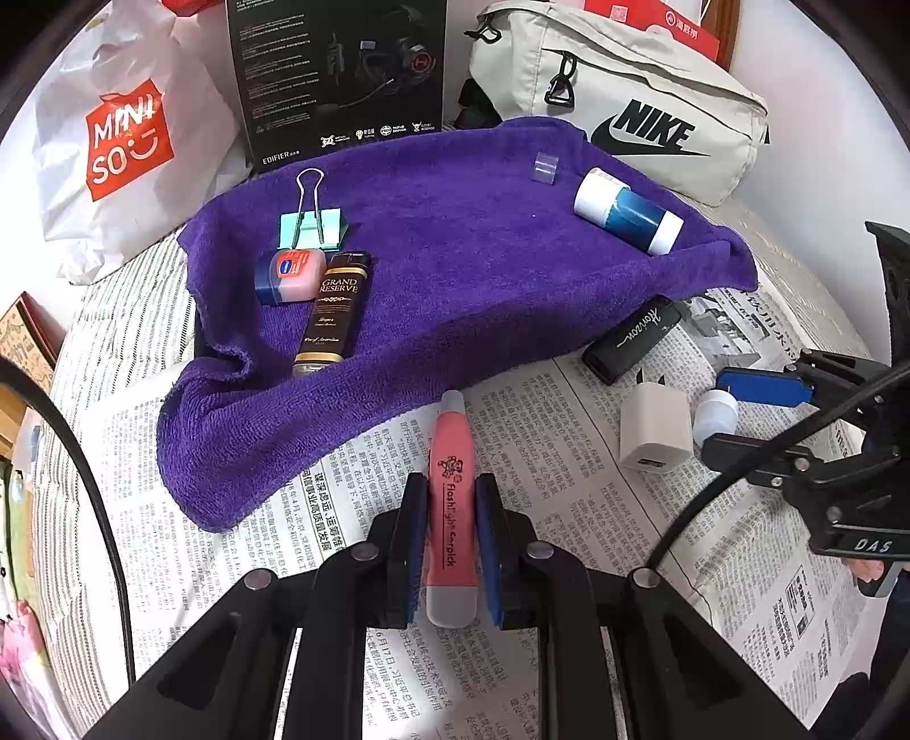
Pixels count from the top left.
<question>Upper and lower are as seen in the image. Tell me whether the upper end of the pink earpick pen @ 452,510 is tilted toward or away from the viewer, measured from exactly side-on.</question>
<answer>away</answer>
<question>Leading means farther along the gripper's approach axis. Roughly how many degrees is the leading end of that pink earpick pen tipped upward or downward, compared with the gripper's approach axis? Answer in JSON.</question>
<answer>{"direction": "up", "degrees": 46}</answer>
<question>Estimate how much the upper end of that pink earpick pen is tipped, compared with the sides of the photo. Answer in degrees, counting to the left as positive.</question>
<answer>1</answer>
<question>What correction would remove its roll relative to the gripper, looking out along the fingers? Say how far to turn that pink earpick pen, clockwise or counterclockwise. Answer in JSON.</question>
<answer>{"turn": "CW", "degrees": 1}</answer>
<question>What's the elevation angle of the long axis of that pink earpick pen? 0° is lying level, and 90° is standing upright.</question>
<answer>4 degrees</answer>
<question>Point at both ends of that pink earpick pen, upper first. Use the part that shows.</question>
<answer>450,391 and 454,628</answer>
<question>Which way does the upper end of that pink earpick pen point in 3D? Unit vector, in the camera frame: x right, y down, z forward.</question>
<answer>[-0.02, -0.84, 0.54]</answer>
